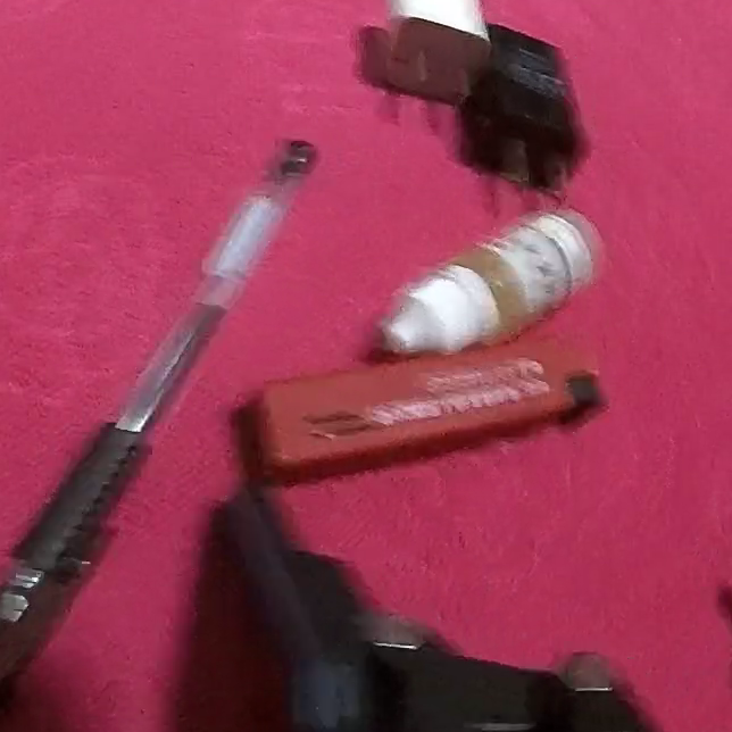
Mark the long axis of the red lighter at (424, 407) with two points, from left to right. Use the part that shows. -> (246, 444) and (598, 363)
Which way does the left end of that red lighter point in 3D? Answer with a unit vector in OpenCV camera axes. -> (-0.90, 0.16, -0.40)
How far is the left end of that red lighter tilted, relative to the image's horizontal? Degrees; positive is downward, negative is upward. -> 13
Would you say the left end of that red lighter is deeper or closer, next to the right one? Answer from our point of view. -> closer
